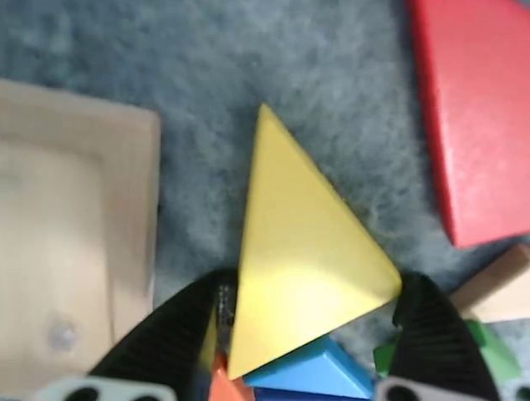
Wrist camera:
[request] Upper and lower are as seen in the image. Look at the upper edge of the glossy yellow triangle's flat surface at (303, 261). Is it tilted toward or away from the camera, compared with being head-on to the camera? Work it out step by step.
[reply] Normal (right, down, forward): x=-0.01, y=0.51, z=-0.86
Result: Toward.
